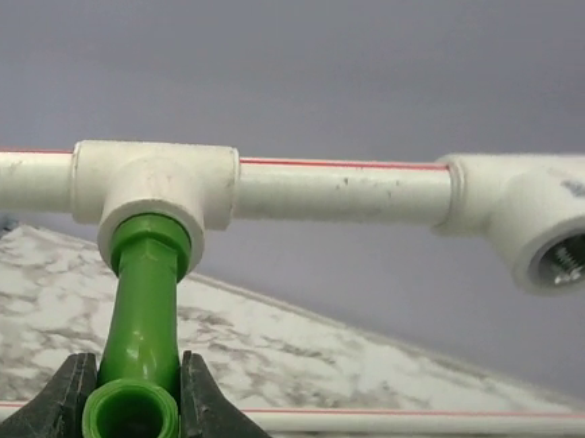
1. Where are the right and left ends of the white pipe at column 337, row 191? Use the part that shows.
column 451, row 198 and column 235, row 185
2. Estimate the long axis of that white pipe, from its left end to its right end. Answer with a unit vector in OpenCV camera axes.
x=0.96, y=0.07, z=0.25
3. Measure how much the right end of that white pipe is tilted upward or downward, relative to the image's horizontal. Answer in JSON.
{"direction": "down", "degrees": 3}
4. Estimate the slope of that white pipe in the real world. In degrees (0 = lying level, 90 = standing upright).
1 deg
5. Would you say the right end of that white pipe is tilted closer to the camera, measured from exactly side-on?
No
